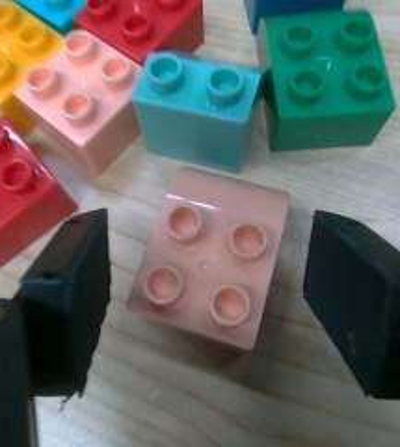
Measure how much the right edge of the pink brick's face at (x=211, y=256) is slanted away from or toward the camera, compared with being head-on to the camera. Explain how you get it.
Normal (right, down, forward): (-0.04, -0.32, -0.95)
Result: 1 degree toward
